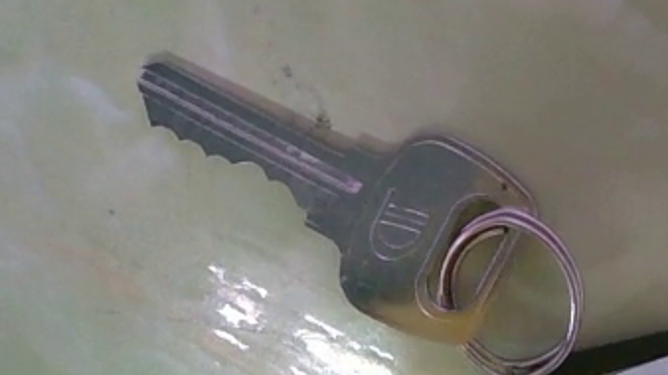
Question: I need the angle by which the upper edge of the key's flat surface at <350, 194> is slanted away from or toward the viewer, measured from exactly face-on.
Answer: Toward the viewer by 18 deg.

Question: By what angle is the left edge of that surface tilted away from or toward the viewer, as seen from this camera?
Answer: Away from the viewer by 18 deg.

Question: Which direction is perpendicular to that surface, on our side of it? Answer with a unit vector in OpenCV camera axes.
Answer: [-0.32, 0.29, -0.90]

